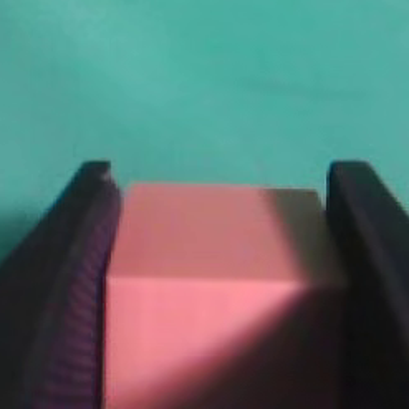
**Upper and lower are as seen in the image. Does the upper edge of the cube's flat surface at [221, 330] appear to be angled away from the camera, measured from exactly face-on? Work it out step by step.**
Normal (right, down, forward): [0.03, 0.36, -0.93]
Result: No

